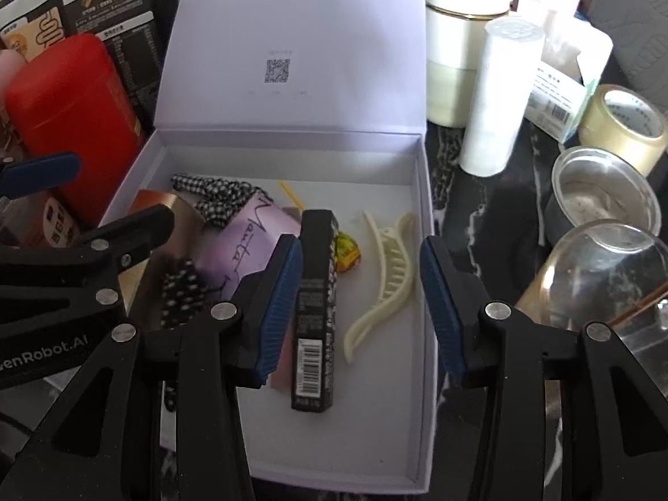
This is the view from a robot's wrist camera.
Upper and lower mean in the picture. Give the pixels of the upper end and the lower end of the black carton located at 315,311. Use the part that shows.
322,209 and 311,411

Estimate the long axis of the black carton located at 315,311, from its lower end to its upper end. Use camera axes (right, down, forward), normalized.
x=0.05, y=-0.95, z=0.30

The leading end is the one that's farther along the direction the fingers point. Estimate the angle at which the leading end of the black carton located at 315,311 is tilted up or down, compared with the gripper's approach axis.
up by 42°

